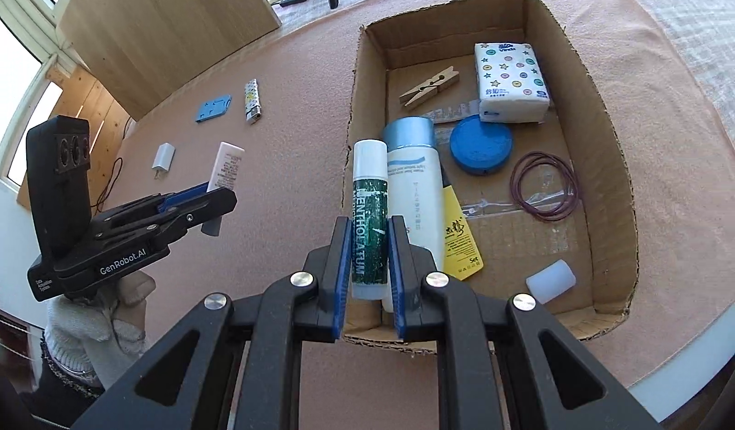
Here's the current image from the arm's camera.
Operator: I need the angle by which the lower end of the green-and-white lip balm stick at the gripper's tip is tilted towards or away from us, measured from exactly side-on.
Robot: 13° towards us.
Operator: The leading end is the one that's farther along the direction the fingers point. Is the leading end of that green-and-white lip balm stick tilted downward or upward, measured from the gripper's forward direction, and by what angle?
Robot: 49° upward.
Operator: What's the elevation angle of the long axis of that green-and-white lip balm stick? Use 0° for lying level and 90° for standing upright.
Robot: 3°.
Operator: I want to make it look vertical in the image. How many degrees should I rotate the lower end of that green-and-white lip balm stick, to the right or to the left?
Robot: 0°.
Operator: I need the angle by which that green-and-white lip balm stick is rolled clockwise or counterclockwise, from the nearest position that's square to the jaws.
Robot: 0°.
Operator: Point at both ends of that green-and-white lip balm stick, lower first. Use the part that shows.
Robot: (370, 300) and (370, 139)
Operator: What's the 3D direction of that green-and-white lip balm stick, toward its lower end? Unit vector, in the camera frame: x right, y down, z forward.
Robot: x=-0.01, y=0.97, z=-0.23
